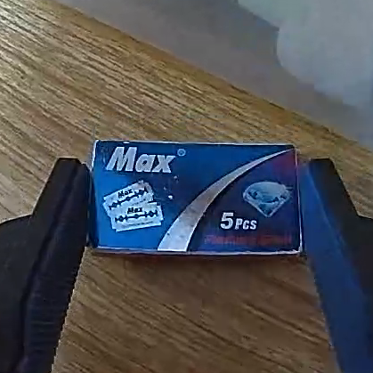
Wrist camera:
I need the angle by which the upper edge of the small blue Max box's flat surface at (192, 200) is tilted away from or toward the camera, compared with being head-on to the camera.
Away from the camera by 15°.
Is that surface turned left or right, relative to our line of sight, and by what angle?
Left by 3°.
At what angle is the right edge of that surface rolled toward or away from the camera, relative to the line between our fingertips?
Toward the camera by 4°.
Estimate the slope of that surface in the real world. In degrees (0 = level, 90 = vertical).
4°.
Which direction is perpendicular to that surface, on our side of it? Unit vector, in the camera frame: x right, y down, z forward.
[-0.06, -0.28, -0.96]
